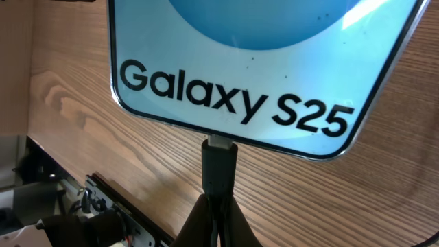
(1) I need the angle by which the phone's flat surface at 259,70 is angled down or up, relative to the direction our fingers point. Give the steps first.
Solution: Normal (right, down, forward): [-0.19, 0.34, -0.92]
Fingers: [0.00, -0.42, 0.91]
Result: up by 4 degrees
